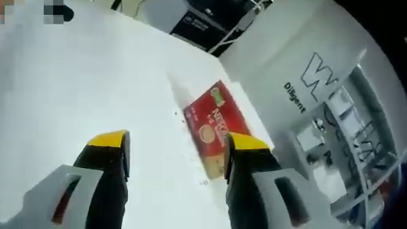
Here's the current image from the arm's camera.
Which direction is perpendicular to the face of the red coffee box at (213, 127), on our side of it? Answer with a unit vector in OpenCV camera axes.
(-0.62, -0.01, -0.78)

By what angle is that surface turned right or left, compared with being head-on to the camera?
35° left.

